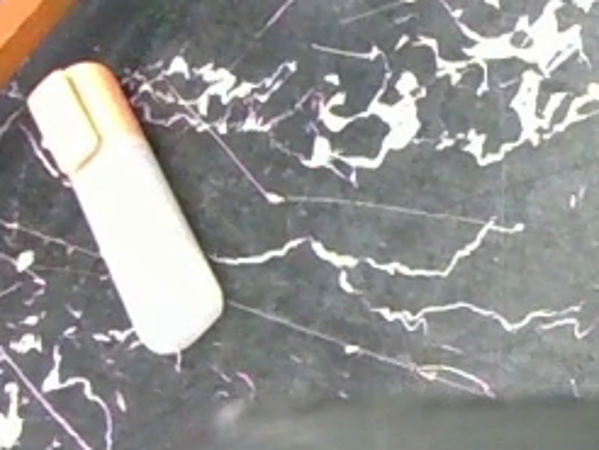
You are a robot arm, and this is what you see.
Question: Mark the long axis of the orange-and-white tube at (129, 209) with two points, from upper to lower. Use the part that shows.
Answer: (61, 68) and (194, 345)

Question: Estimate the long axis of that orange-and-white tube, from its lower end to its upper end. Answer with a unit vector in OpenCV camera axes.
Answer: (-0.35, -0.71, 0.61)

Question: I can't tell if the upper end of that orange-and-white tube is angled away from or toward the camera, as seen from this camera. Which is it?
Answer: Away from the camera.

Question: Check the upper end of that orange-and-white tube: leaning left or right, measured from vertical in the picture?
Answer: Left.

